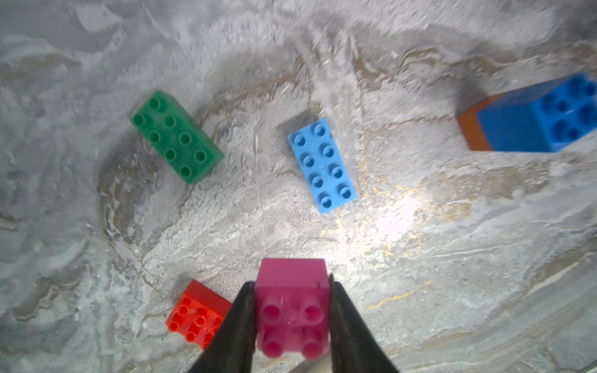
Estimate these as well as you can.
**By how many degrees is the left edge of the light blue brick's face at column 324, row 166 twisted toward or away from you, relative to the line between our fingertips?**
1° away from me.

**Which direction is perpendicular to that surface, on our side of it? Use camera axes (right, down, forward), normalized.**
x=0.00, y=0.18, z=-0.98

